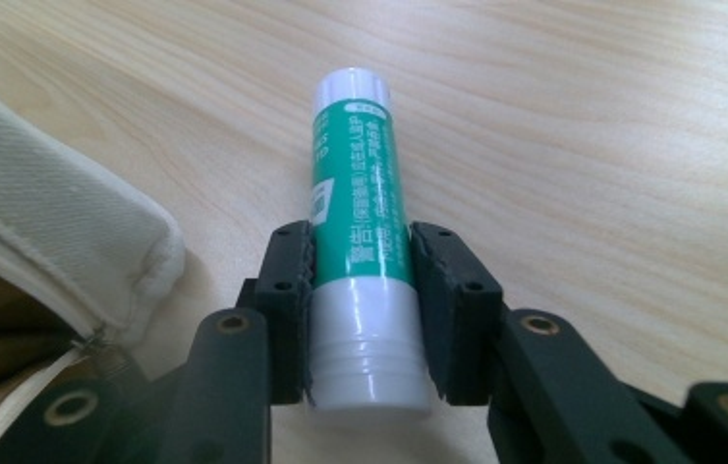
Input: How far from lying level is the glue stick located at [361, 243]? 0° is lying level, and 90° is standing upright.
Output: 0°
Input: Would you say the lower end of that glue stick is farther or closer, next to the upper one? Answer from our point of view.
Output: closer
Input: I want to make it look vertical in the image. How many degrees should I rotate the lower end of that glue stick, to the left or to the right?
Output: turn it 3° left
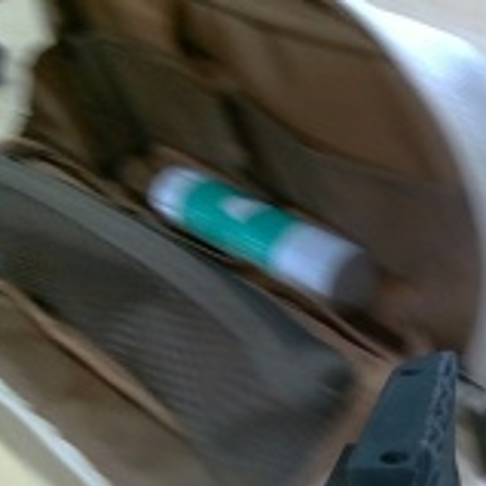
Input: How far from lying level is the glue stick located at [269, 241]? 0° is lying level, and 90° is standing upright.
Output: 2°
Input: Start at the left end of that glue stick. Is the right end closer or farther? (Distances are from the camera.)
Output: closer
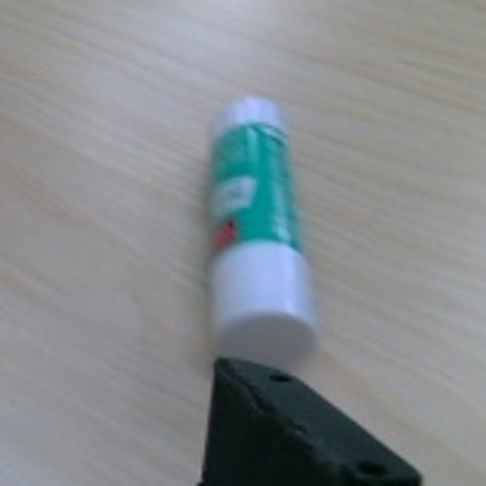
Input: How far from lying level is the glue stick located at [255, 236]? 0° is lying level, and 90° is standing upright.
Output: 2°
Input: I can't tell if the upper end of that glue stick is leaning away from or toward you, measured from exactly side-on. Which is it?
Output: away
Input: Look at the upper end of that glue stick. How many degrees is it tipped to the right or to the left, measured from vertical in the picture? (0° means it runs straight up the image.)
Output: 4° left
